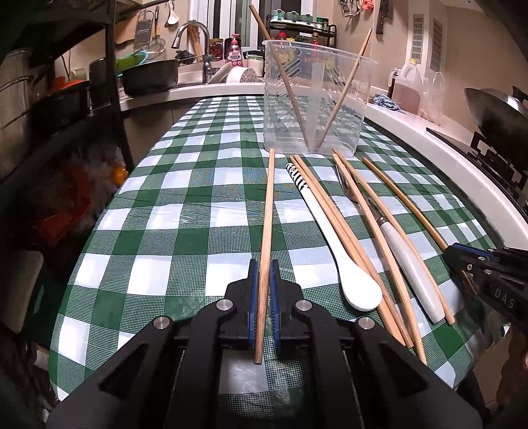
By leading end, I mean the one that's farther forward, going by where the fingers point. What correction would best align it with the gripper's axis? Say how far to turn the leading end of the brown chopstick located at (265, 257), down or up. Turn it down by 26 deg
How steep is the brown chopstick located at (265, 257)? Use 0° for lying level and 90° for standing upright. 0 deg
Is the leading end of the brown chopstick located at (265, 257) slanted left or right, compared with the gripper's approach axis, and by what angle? Right by 4 deg
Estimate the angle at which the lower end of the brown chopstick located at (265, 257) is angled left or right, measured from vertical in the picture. Left by 4 deg
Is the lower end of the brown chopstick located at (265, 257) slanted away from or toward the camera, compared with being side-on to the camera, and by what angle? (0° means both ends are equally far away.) Toward by 51 deg
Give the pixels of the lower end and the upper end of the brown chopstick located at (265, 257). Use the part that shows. (257, 364) and (272, 148)
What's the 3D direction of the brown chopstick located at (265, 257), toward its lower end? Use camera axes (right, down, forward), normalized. (-0.06, 0.66, -0.75)
